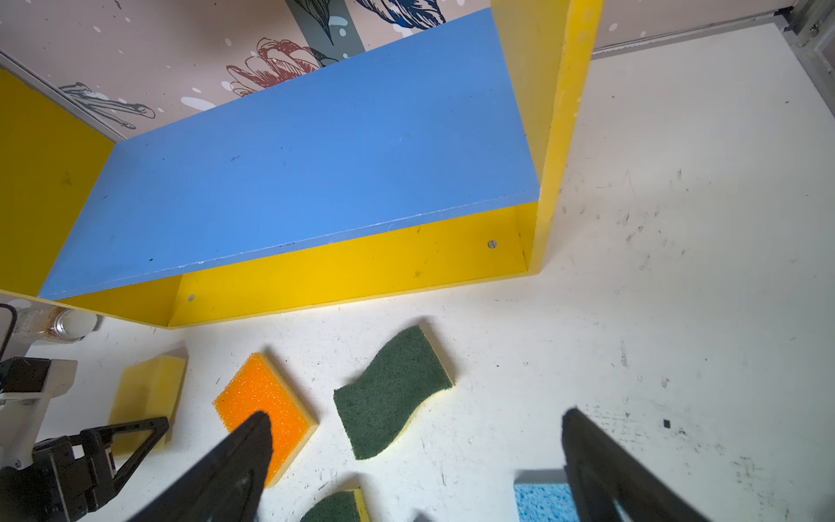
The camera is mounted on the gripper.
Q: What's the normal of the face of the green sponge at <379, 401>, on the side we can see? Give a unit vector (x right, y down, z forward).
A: [-0.27, -0.38, -0.89]
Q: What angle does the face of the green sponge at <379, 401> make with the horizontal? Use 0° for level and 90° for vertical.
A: 1°
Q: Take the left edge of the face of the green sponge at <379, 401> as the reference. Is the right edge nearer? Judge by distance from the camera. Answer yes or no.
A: yes
